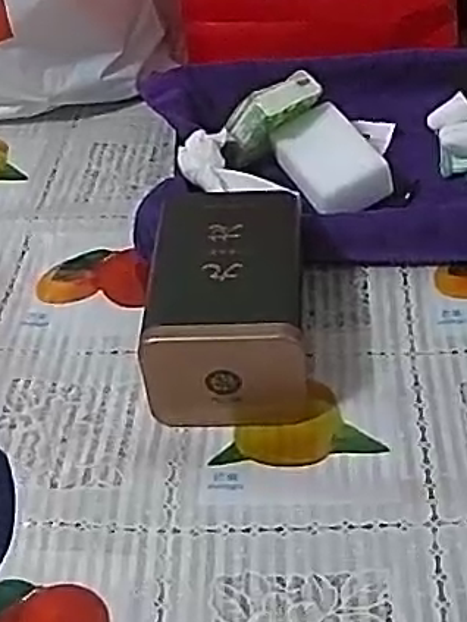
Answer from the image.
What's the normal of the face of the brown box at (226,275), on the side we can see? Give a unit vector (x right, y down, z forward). [-0.08, -0.73, -0.68]
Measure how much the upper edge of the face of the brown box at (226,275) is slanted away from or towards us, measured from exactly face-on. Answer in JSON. {"direction": "away", "degrees": 49}
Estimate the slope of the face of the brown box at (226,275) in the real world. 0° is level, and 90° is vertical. 0°
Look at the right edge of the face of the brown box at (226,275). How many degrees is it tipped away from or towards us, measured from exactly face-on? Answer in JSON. {"direction": "towards", "degrees": 7}
